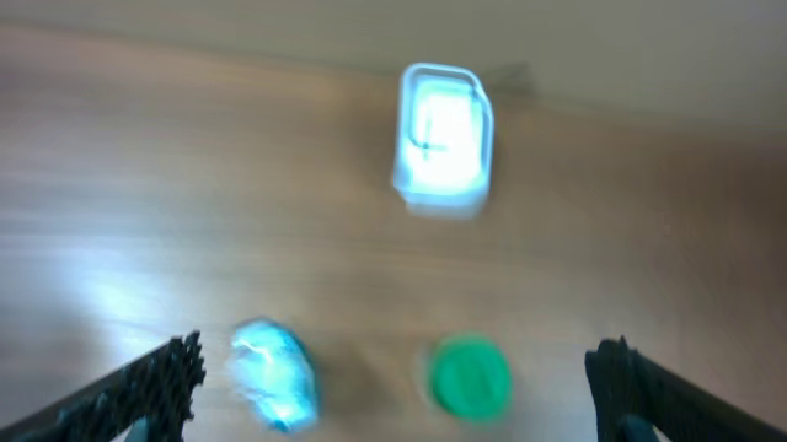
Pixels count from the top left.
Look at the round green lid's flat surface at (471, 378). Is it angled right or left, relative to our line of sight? right
